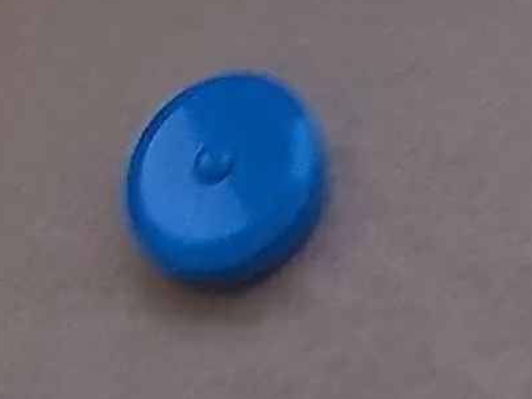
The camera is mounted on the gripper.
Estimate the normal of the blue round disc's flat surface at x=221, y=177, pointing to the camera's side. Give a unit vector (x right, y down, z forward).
[-0.28, -0.45, -0.85]
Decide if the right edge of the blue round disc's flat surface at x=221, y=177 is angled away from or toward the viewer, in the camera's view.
Toward the viewer.
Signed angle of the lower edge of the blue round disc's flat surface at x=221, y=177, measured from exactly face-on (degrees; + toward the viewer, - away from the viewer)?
30
